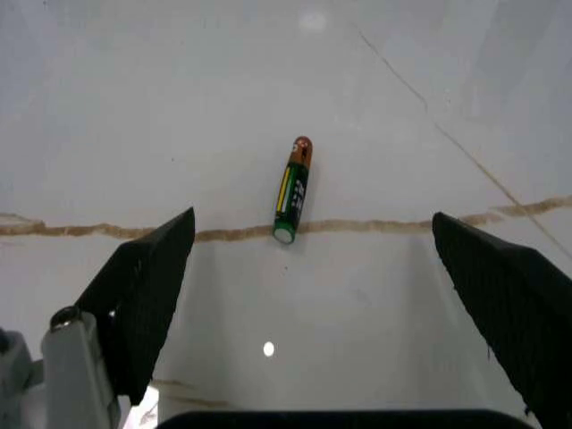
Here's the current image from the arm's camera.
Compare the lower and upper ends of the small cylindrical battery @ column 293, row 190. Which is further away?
Upper.
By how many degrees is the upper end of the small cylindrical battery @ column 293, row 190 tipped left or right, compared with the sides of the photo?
11 degrees right.
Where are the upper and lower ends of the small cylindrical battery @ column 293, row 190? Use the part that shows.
column 304, row 136 and column 282, row 243
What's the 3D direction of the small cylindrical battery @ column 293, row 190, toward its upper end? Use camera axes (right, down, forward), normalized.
(0.22, -0.82, 0.53)
